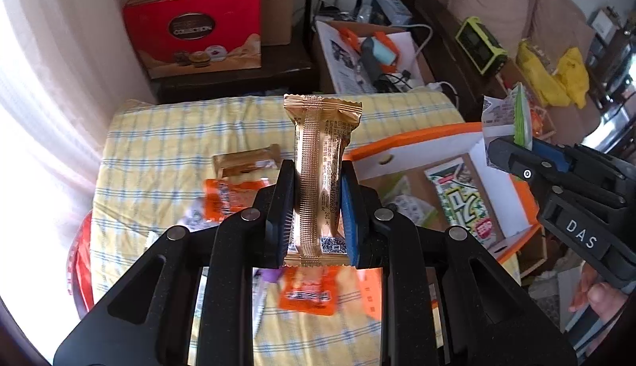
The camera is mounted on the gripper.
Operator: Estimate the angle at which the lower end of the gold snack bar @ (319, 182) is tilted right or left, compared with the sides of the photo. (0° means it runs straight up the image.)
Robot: left by 5°
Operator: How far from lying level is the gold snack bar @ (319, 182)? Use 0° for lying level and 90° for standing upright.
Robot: 22°
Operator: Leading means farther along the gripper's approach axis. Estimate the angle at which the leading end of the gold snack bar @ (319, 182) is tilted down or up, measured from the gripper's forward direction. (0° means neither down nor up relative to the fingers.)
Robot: up by 59°
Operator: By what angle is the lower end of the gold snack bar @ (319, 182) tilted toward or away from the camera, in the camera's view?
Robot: away by 3°
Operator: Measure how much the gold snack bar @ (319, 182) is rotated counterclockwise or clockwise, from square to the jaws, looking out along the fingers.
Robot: clockwise by 5°
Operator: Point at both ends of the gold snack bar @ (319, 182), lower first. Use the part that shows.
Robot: (311, 267) and (326, 96)
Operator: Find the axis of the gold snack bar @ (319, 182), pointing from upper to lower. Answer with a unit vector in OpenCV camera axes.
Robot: [-0.08, 1.00, 0.04]
